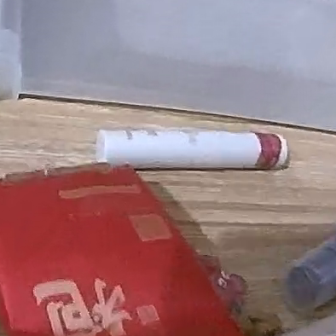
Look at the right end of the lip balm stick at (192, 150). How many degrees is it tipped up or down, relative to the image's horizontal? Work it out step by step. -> Ends: right (288, 152); left (96, 148)
Result: 1 deg down
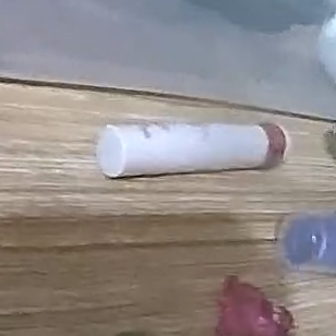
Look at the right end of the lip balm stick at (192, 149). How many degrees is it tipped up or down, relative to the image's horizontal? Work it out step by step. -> Ends: right (288, 146); left (96, 152)
Result: 2 deg up
